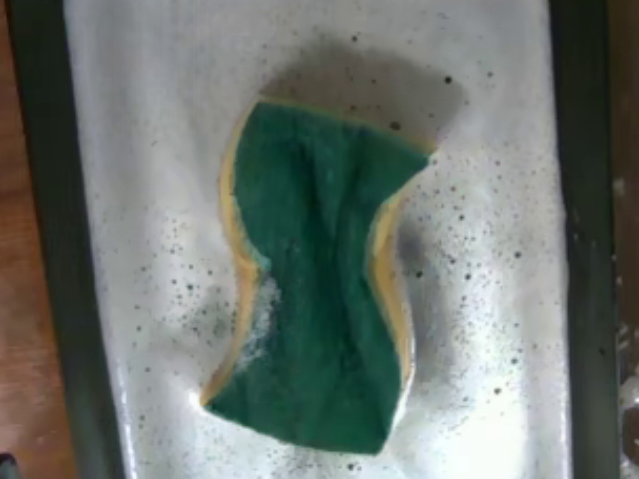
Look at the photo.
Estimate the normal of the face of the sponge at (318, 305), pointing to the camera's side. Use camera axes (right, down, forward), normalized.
[-0.07, 0.07, -0.99]

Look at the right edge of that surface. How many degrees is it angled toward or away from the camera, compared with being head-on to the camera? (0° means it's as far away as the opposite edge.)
Toward by 4°.

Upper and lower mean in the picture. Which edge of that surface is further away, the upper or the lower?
Lower.

